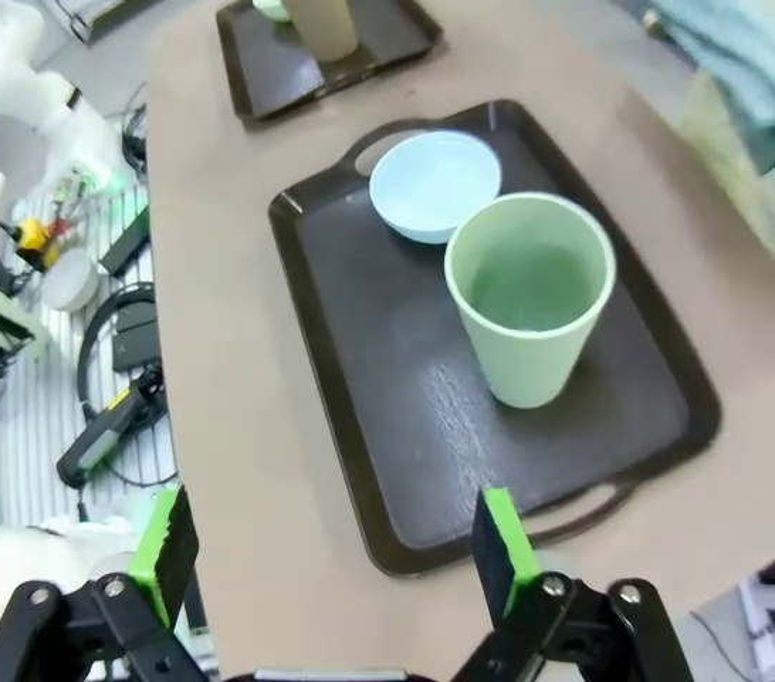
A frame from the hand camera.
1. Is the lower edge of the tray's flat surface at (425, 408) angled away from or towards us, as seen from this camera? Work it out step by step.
Normal (right, down, forward): x=-0.24, y=-0.38, z=-0.89
Result: towards
